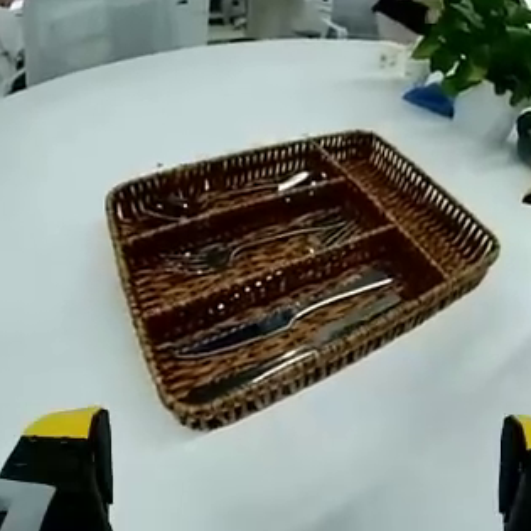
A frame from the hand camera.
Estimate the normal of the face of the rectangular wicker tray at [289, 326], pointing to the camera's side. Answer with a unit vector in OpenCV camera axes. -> (0.04, -0.63, -0.78)
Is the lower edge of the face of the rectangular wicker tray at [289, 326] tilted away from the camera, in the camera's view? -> No.
